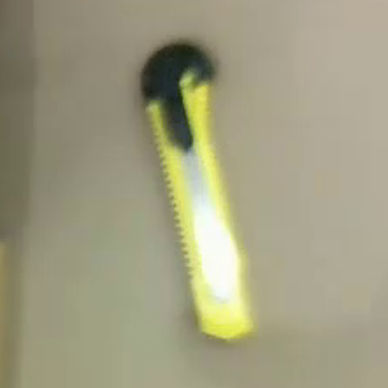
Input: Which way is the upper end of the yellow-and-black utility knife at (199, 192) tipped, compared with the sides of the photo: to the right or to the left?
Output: to the left
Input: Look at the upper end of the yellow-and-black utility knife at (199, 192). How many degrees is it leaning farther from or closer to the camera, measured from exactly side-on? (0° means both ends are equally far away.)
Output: 3° farther from the camera
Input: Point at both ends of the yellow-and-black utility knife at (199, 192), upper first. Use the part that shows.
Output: (164, 45) and (227, 340)
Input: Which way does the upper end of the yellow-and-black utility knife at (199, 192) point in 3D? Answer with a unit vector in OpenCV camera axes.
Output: [-0.20, -0.98, 0.05]
